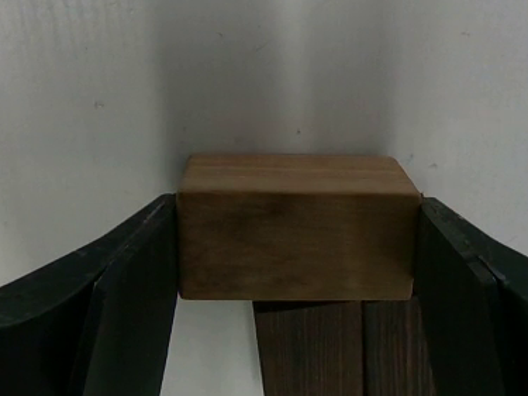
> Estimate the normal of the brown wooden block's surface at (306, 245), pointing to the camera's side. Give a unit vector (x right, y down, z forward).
(0.01, 0.38, -0.92)
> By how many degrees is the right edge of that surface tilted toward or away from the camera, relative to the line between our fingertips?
5° away.
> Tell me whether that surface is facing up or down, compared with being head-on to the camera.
Down.
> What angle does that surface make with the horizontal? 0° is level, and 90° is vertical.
9°.
